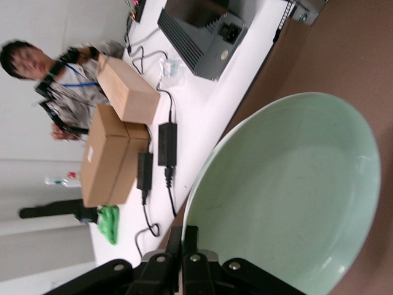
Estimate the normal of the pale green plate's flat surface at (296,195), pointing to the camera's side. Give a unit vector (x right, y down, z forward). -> [0.26, 0.22, -0.94]
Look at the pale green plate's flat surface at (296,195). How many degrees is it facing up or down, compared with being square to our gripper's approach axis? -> down by 9°
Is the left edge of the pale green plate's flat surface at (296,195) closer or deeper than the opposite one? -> closer
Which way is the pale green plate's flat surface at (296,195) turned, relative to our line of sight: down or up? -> down
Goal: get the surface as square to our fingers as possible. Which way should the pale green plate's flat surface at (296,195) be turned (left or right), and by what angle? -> turn it left by 15°
